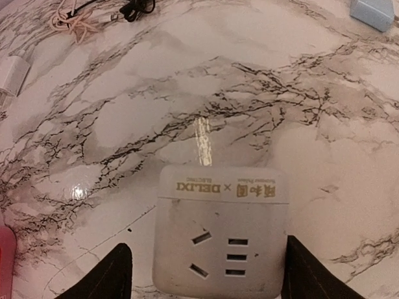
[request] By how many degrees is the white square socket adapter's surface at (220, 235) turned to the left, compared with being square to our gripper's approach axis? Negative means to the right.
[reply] 8
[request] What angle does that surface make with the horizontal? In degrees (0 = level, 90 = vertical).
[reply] 2 degrees
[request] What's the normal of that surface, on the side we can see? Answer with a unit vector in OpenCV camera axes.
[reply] [-0.11, -0.22, -0.97]
